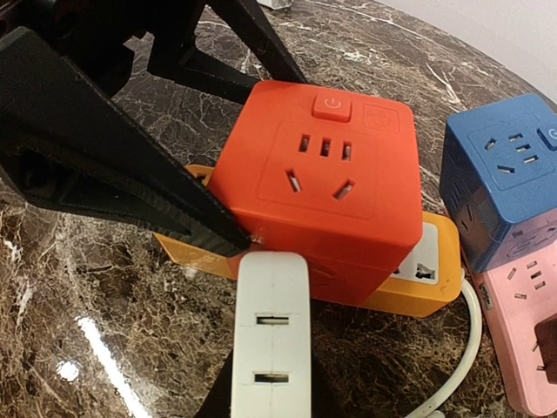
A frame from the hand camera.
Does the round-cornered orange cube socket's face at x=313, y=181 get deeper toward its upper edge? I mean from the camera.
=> Yes.
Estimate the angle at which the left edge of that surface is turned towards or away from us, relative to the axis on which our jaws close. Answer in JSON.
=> {"direction": "away", "degrees": 1}
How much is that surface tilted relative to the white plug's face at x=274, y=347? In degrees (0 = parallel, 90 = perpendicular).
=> 2 deg.
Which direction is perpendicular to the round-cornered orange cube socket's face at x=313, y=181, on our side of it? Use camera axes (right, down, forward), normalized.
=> x=0.00, y=-0.52, z=-0.85
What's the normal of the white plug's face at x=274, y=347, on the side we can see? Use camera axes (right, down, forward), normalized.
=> x=0.02, y=-0.54, z=-0.84
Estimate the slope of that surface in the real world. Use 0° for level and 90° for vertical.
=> 1 deg.
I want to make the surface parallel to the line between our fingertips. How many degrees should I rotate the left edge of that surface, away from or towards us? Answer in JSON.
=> {"turn": "none", "degrees": 0}
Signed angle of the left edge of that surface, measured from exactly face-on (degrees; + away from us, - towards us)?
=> -1
